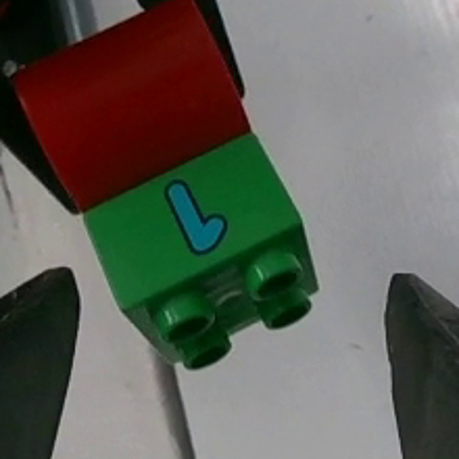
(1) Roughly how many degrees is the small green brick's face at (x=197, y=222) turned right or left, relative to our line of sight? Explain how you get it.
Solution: Normal (right, down, forward): (-0.16, -0.36, -0.92)
Result: left by 12 degrees
